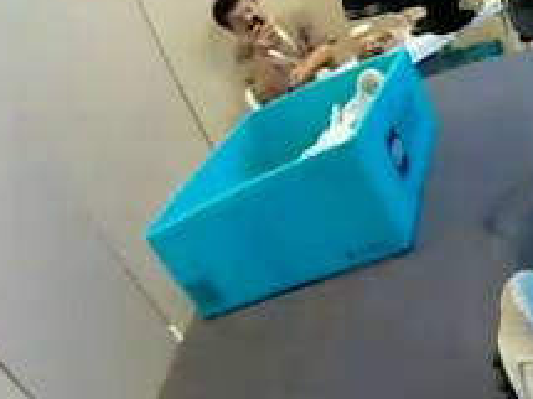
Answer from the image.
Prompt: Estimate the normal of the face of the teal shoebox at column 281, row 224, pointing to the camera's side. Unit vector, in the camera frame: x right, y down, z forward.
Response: x=-0.30, y=0.52, z=-0.80

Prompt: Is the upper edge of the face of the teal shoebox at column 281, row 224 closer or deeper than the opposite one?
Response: closer

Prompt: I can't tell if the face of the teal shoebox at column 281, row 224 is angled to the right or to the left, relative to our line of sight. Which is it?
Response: left

